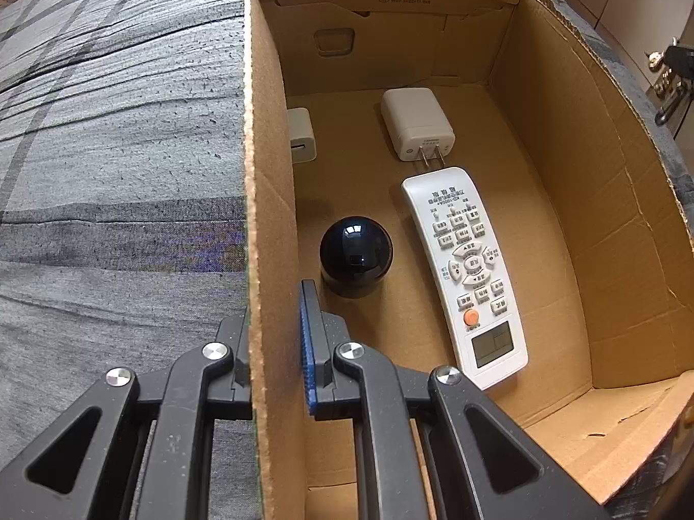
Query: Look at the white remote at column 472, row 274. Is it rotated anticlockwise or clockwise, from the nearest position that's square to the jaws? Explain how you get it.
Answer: Ends: upper column 432, row 167; lower column 497, row 385
Axis, lower to upper (right, down, forward): [-0.27, -0.95, 0.17]
Fingers: [-0.21, -0.42, 0.89]
Result: anticlockwise
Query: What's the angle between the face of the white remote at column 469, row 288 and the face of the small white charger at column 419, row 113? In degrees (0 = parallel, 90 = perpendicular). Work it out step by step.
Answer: Normal (right, down, forward): [0.11, -0.20, -0.97]
Other normal: [0.07, -0.28, -0.96]
Result: 5 degrees
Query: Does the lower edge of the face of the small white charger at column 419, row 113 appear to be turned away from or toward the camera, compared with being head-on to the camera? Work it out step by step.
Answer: Normal (right, down, forward): [0.07, -0.28, -0.96]
Result: toward
